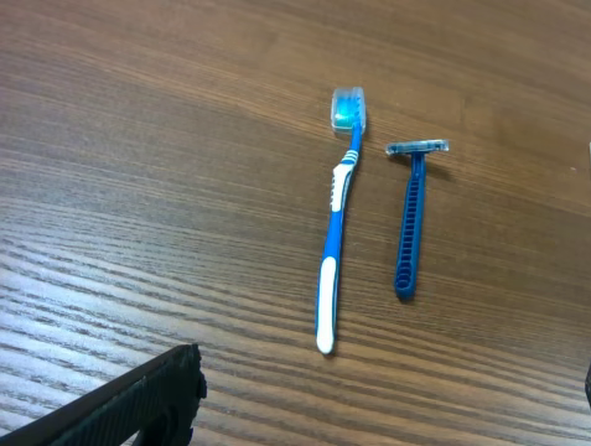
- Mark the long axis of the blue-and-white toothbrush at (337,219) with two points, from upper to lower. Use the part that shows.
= (355,86) and (319,353)
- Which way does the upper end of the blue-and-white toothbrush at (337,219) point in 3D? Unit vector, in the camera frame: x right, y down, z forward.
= [0.16, -0.83, 0.53]
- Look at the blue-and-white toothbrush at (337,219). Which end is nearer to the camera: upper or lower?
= the lower end
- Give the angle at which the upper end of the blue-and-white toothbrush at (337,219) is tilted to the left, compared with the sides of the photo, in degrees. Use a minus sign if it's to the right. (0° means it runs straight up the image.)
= -8
